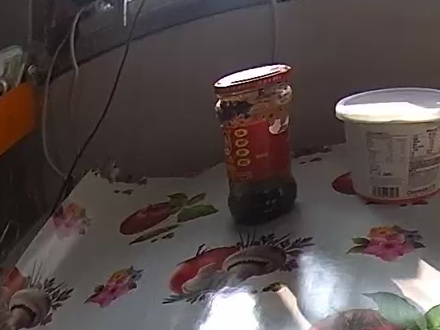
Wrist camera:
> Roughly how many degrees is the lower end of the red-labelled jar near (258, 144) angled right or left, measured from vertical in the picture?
right by 5 degrees
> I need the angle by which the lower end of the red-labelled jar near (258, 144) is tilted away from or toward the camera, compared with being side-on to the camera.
away by 16 degrees
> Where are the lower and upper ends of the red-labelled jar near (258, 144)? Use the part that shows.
(266, 222) and (254, 67)
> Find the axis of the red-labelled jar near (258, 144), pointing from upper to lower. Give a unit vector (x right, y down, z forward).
(0.21, 0.93, 0.29)
